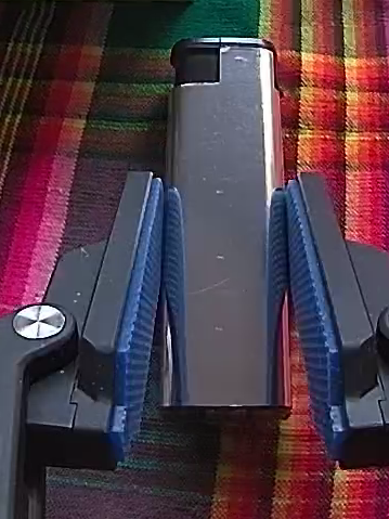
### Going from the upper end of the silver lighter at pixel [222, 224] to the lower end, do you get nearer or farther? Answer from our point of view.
Nearer.

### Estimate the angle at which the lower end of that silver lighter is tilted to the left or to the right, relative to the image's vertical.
Left by 1 deg.

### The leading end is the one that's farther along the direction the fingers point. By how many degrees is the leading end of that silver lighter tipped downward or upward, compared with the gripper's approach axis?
Up by 41 deg.

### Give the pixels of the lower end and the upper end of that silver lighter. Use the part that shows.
[220, 410] and [224, 37]

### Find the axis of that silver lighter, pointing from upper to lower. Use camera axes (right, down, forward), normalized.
x=-0.03, y=0.97, z=-0.24

